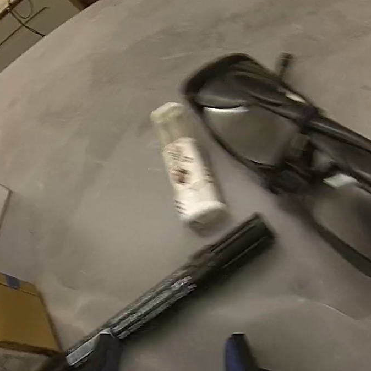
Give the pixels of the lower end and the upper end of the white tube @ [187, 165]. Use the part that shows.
[208, 227] and [165, 103]

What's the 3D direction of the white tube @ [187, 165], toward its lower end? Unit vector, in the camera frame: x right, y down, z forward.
x=0.23, y=0.74, z=-0.63

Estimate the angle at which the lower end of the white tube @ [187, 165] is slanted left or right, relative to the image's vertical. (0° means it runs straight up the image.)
Right by 19 deg

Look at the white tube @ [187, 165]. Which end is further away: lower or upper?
Upper

